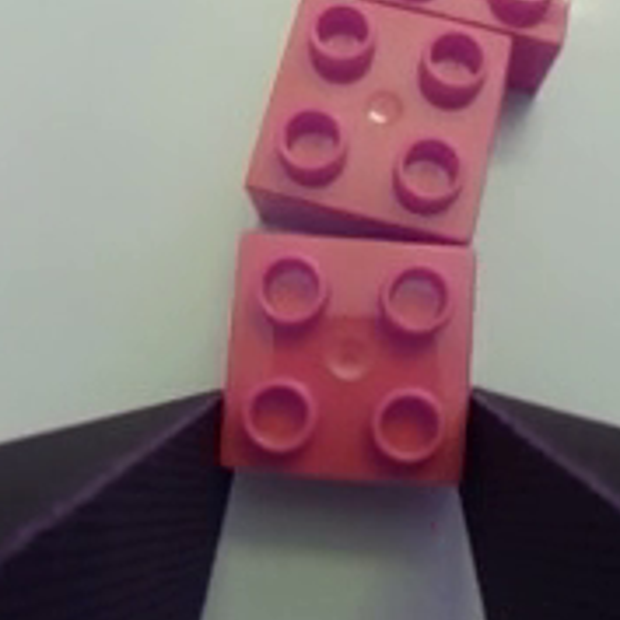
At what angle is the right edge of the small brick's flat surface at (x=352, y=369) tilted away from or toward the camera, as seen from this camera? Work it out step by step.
Normal (right, down, forward): x=-0.06, y=-0.01, z=-1.00
Result: Toward by 1°

